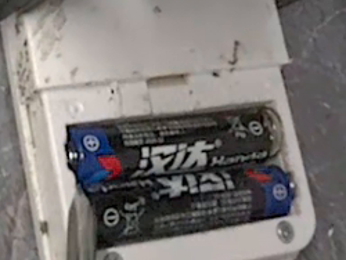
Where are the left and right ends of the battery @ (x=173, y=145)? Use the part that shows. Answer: (x=67, y=158) and (x=280, y=132)
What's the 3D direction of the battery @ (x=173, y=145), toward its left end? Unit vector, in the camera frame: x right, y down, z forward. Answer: [-0.85, 0.09, -0.51]
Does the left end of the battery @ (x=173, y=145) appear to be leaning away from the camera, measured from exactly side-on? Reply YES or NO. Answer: NO
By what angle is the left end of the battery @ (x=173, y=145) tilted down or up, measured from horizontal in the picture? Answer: Down by 7 degrees.
